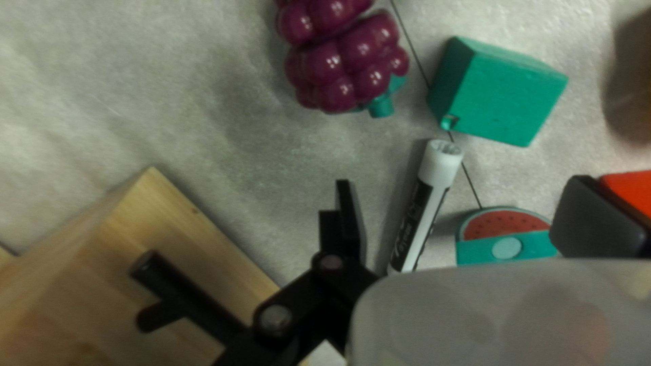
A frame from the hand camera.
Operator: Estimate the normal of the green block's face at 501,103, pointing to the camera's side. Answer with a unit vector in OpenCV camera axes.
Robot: (-0.03, 0.53, -0.85)
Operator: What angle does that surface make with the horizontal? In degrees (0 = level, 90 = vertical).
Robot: 1 degree.
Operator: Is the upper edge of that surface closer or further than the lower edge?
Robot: Closer.
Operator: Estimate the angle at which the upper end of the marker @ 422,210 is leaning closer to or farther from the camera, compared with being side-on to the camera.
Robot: 35 degrees closer to the camera.
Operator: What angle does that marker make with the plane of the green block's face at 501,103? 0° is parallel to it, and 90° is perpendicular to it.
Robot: 2 degrees.
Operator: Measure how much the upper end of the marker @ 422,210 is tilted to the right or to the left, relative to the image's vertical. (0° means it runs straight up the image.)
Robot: 21 degrees to the right.
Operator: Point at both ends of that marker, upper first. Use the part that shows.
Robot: 448,141 and 397,277
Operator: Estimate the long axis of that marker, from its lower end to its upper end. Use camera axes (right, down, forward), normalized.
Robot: (0.14, -0.82, -0.55)
